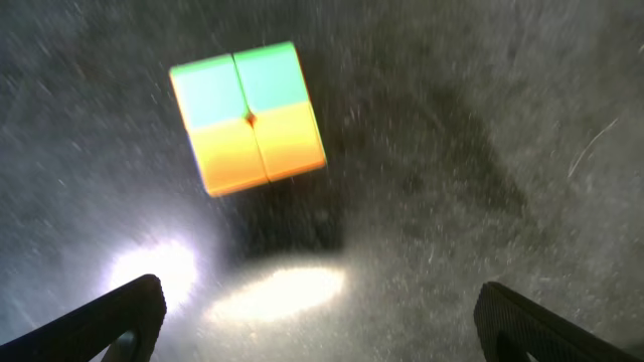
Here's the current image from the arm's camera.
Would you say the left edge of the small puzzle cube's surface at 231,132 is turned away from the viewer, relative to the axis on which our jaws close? No
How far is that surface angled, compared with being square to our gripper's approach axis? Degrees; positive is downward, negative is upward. -26
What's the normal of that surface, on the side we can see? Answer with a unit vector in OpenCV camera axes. (0.15, 0.04, -0.99)
